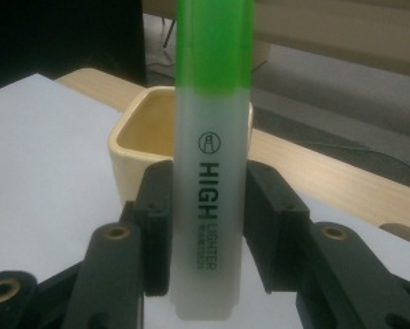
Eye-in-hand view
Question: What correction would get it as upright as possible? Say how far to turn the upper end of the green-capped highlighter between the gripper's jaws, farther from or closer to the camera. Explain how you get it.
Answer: Ends: upper (x=216, y=0); lower (x=206, y=320)
Axis, lower to upper (right, down, forward): x=0.03, y=-0.99, z=-0.17
Up: x=0.05, y=-0.72, z=-0.69
Result: turn it closer to the camera by 34°

